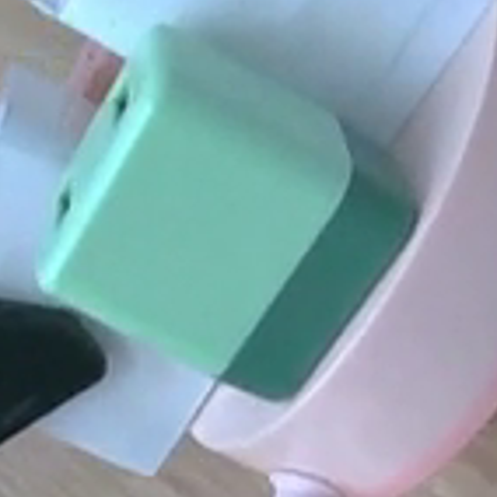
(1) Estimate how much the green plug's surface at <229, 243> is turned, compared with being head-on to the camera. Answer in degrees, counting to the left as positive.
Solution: -4
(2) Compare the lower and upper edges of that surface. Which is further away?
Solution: The lower edge
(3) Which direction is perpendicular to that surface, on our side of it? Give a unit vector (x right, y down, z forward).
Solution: [0.08, 0.44, -0.89]
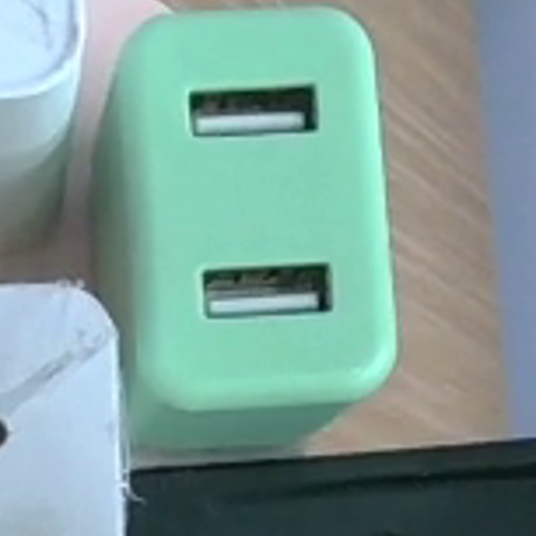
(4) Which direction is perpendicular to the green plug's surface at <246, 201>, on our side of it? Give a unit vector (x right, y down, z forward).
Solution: [0.20, -0.22, -0.96]
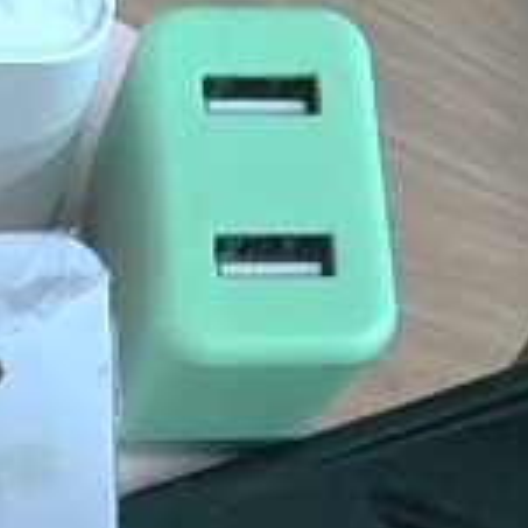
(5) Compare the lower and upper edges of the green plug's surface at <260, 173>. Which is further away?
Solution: The upper edge
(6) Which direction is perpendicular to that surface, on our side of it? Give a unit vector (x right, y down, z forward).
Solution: [0.23, -0.29, -0.93]
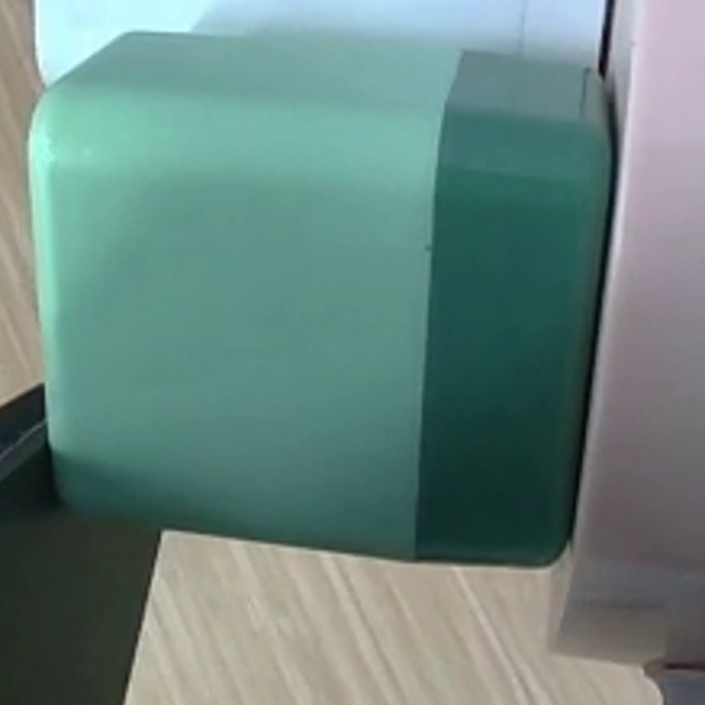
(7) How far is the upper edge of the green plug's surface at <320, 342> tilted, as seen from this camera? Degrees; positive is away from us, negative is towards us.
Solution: -26
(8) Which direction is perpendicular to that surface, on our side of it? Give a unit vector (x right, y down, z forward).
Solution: [-0.24, 0.42, -0.87]
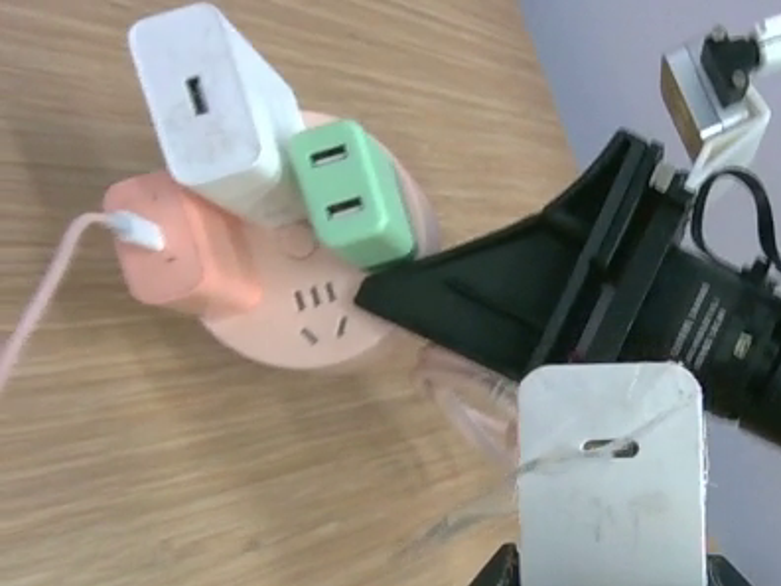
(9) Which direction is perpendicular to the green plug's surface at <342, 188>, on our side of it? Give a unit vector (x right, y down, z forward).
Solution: [-0.30, -0.10, -0.95]
